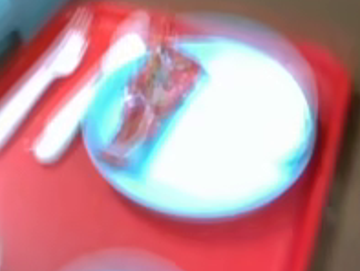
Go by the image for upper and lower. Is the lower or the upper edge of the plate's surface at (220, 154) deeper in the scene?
upper
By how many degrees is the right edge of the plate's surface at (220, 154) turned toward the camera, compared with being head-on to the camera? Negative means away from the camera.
3
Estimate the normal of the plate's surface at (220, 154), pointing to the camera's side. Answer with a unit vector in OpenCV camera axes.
(-0.08, -0.65, -0.76)
